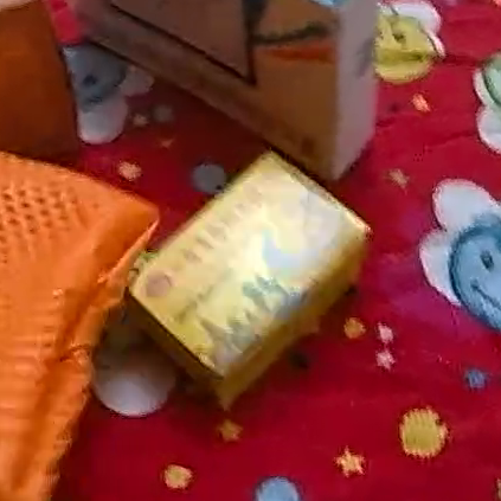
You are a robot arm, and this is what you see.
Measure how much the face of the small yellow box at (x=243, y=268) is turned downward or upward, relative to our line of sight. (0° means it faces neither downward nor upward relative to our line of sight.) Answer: 30 degrees up
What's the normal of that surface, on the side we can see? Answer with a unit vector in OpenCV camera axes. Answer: (0.00, -0.52, -0.85)
